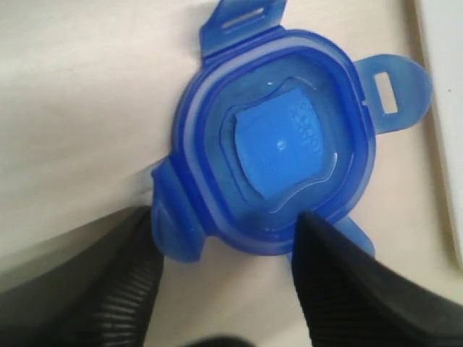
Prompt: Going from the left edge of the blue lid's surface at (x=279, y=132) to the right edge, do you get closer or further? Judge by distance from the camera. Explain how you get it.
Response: Normal (right, down, forward): (0.40, 0.17, -0.90)
Result: further

